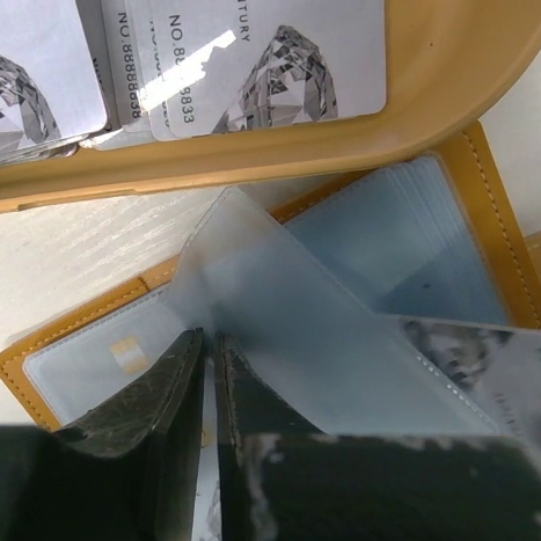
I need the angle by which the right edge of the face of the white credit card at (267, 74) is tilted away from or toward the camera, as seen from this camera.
0°
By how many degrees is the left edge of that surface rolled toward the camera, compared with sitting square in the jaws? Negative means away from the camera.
-3
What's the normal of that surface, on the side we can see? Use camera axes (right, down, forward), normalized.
x=0.01, y=0.34, z=-0.94
